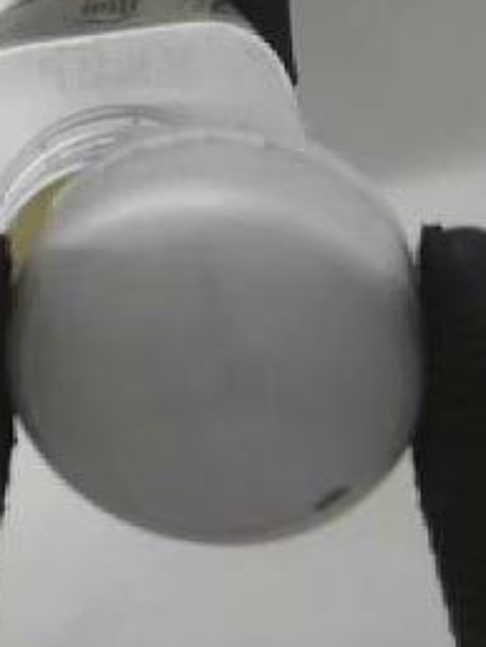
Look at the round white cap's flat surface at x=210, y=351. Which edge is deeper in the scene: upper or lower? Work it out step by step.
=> Normal (right, down, forward): x=0.01, y=0.30, z=-0.95
Result: the lower edge
